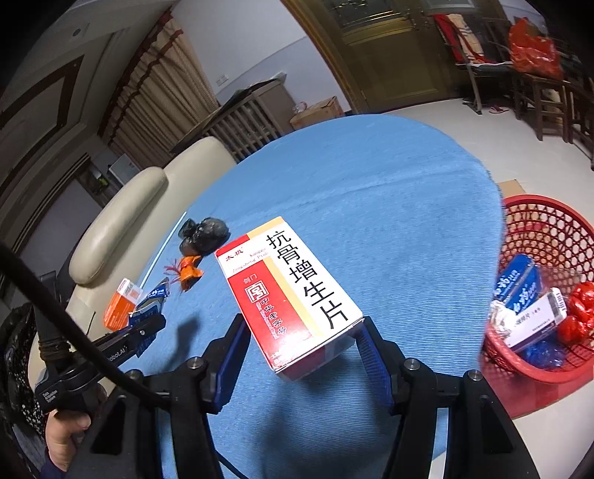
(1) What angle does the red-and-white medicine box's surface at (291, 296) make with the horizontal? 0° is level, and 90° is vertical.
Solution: 22°
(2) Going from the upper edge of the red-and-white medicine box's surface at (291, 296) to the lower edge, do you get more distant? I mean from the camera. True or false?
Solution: False
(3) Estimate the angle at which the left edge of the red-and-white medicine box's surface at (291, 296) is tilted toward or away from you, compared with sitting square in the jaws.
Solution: 9° away
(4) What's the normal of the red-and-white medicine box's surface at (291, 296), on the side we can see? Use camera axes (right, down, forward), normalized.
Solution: [-0.16, -0.65, -0.74]
